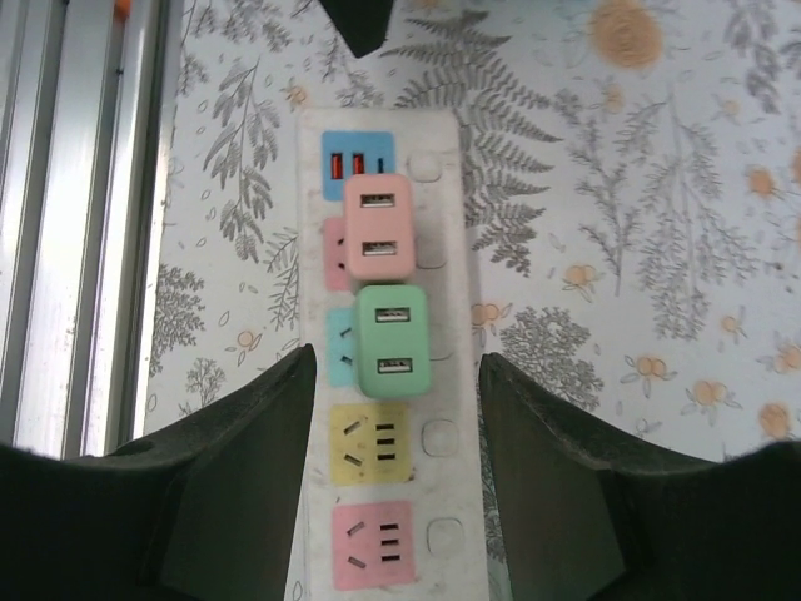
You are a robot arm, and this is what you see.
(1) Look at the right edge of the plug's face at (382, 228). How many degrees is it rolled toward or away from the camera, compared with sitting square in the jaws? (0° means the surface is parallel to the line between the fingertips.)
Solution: 5 degrees away.
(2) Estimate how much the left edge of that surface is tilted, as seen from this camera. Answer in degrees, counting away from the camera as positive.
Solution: -3
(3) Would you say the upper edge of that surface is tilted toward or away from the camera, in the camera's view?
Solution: Away.
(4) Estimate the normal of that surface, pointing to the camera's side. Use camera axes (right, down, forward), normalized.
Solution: x=0.08, y=-0.13, z=-0.99
